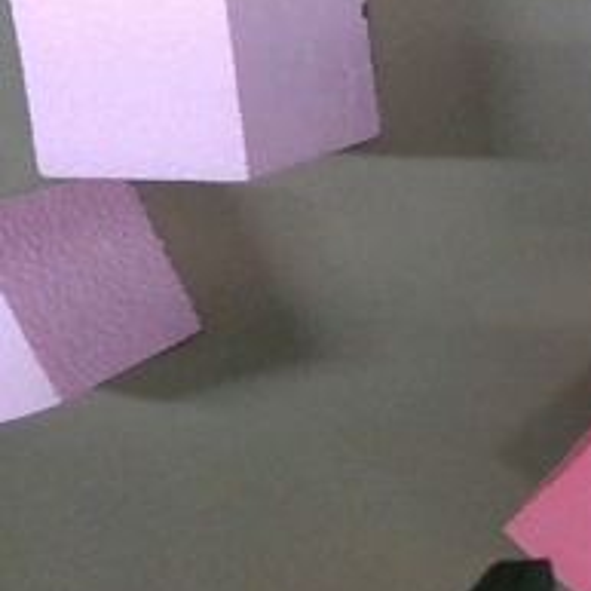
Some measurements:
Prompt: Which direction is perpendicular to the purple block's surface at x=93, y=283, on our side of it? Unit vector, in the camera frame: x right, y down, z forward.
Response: [0.75, -0.27, -0.60]

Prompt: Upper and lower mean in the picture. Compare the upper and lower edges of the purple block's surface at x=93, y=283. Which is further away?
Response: the upper edge

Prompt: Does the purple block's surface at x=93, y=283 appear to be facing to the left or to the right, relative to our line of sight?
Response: to the right

